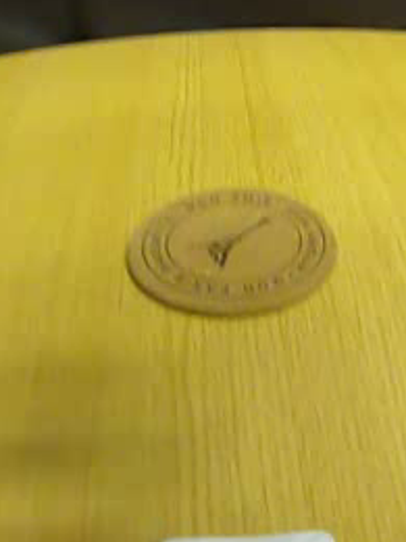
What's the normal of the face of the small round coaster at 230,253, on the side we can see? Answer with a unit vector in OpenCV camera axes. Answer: (-0.05, -0.75, -0.65)
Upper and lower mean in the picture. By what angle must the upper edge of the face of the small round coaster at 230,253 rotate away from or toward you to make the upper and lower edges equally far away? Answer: Turn it 51° toward me.
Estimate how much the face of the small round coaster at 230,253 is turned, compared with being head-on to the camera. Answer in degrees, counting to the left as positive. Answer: 2
